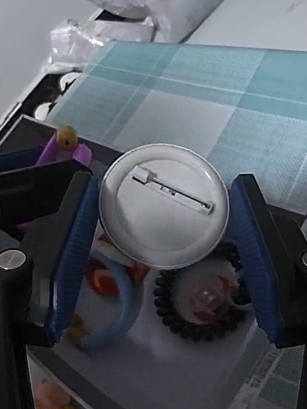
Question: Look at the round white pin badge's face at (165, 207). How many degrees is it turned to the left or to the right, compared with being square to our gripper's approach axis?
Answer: 7° right

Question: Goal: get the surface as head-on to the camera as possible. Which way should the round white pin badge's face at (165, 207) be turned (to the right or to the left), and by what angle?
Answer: turn it 5° left

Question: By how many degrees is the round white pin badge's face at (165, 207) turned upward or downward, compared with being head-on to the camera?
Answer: 11° up

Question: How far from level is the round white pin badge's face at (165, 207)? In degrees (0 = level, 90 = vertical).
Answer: 35°

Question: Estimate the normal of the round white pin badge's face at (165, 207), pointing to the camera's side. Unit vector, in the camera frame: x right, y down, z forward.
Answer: x=0.06, y=-0.19, z=-0.98

